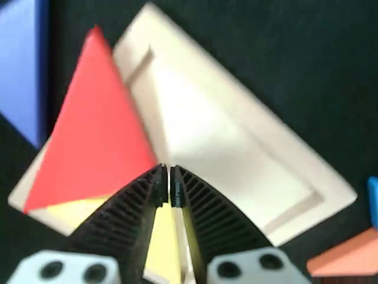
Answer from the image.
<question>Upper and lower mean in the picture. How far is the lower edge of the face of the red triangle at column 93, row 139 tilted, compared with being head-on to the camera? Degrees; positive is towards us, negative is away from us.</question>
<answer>-32</answer>
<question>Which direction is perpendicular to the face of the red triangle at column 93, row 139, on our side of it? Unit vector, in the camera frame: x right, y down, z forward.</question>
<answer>x=0.02, y=0.52, z=-0.85</answer>
